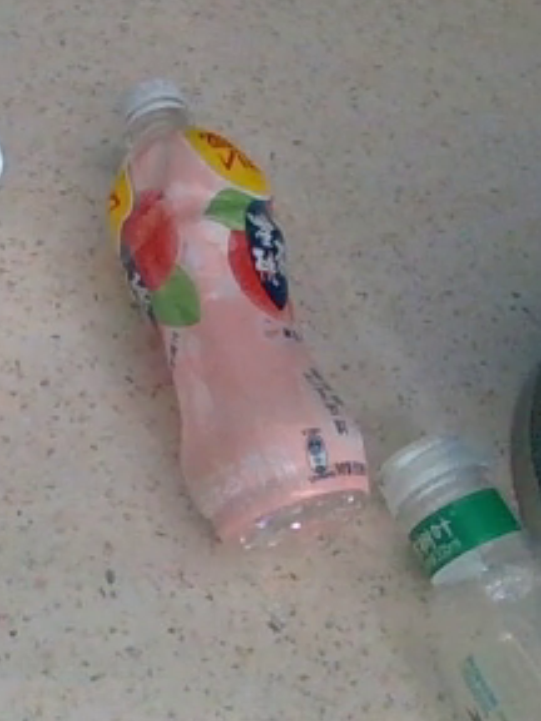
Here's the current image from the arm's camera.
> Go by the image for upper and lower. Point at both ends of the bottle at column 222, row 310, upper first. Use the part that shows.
column 151, row 81 and column 292, row 537
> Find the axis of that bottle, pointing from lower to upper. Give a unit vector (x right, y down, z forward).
[-0.28, -0.88, 0.38]
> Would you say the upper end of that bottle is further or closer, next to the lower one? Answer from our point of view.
further
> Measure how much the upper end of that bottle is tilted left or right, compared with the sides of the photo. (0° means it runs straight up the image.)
17° left
